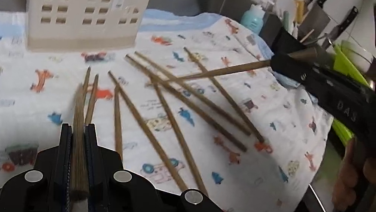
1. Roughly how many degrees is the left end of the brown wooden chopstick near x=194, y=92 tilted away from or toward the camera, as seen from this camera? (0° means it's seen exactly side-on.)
Away by 3°.
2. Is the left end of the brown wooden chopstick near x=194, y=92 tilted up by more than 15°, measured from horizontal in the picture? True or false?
True.
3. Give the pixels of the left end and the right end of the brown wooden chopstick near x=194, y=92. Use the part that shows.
x=135, y=52 and x=250, y=134
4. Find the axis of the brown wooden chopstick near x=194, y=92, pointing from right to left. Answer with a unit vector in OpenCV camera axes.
(-0.82, -0.58, 0.03)
